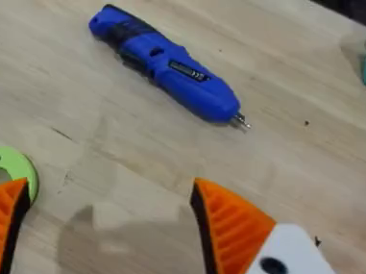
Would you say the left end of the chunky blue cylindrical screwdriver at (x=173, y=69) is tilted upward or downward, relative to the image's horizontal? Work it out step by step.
Ends: left (x=97, y=9); right (x=248, y=128)
Result: upward

